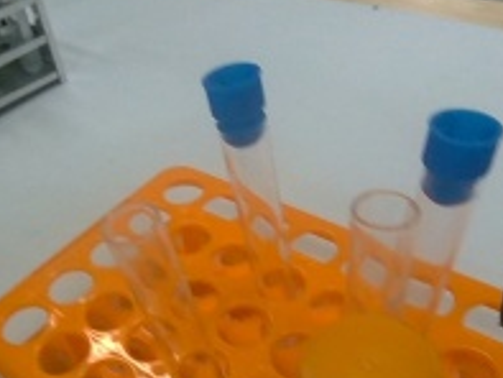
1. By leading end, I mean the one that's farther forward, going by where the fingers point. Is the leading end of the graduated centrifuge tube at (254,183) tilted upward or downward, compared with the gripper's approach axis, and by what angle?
down by 65°
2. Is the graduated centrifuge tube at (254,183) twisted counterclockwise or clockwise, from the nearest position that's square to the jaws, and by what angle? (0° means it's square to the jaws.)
CCW by 15°
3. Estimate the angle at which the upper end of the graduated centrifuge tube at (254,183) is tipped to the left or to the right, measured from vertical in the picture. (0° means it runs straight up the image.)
left by 13°
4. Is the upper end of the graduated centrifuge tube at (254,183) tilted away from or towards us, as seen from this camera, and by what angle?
towards by 40°
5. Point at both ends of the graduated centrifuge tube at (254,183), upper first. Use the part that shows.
(228,65) and (280,299)
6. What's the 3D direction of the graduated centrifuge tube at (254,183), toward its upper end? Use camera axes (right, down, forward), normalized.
(-0.18, -0.76, -0.62)
